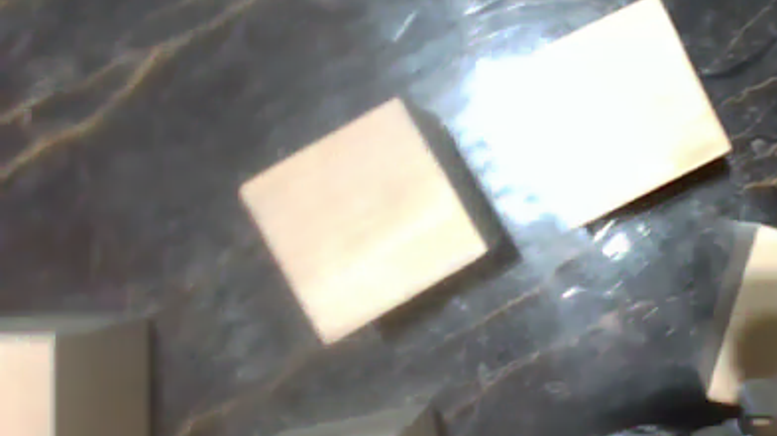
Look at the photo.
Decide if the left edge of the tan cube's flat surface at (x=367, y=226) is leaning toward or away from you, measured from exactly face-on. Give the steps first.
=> Normal (right, down, forward): (-0.22, -0.04, -0.97)
Result: Away from me.
